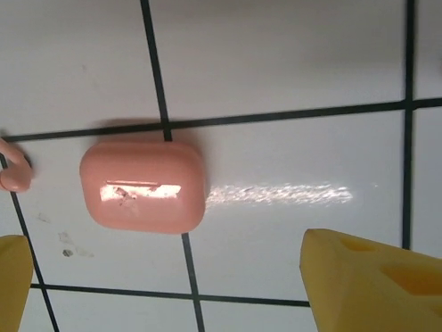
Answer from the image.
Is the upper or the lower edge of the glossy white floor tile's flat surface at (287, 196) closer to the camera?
Upper
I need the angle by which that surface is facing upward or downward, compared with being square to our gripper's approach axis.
8 degrees up
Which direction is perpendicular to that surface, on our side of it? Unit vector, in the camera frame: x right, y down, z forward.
[-0.10, 0.42, -0.90]
